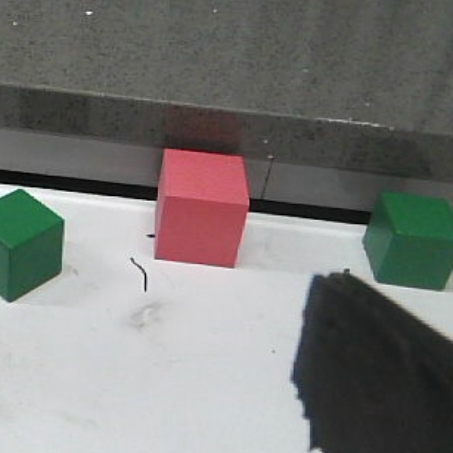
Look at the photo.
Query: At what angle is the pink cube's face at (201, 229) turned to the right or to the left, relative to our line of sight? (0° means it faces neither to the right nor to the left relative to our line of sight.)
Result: 1° to the right
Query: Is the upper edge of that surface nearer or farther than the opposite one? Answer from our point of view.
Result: Nearer
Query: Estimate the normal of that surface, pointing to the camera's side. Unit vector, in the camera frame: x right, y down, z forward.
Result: x=0.04, y=0.64, z=-0.77
